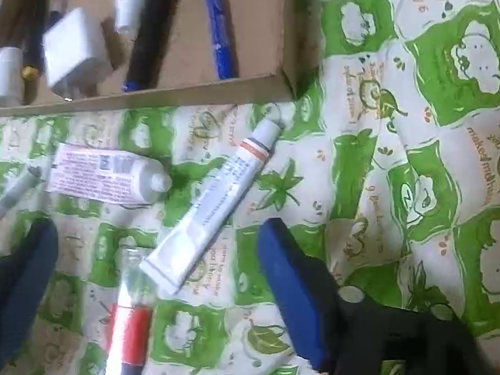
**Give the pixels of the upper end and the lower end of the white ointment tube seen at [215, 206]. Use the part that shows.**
[273, 122] and [152, 286]

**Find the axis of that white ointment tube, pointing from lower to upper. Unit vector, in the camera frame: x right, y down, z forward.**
[0.58, -0.81, -0.06]

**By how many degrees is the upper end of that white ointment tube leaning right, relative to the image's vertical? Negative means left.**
36

